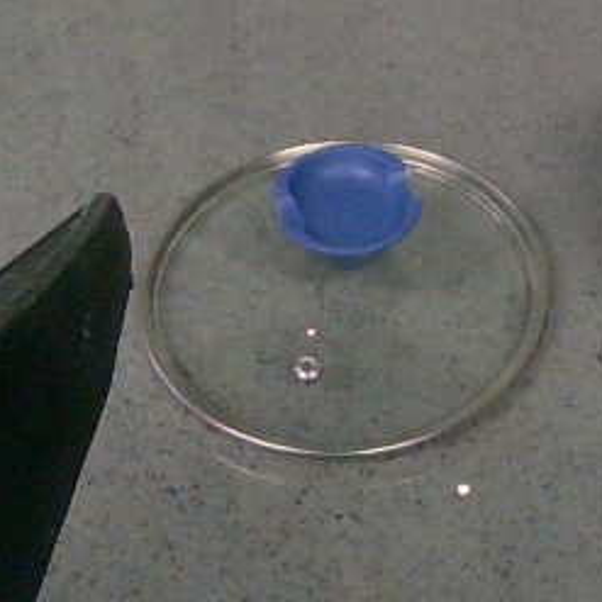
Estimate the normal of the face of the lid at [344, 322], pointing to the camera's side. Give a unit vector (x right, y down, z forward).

[-0.05, -0.67, -0.74]

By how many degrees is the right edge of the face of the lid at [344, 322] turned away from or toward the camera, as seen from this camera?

2° toward.

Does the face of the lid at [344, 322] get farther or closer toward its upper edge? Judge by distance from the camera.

Farther.

